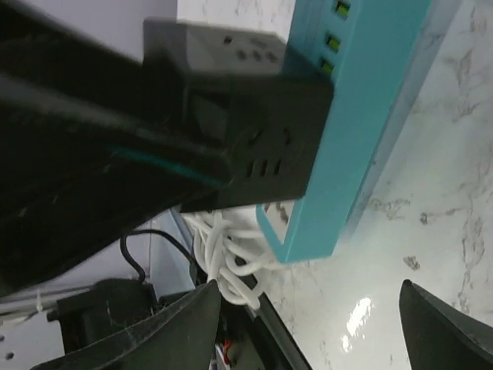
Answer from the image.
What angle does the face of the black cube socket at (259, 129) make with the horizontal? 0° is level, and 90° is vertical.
88°

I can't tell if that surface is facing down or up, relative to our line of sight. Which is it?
down

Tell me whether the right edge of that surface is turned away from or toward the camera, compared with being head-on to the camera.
away

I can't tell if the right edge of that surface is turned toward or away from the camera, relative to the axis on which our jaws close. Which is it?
away

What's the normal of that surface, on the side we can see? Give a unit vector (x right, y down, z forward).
x=0.36, y=0.55, z=-0.75

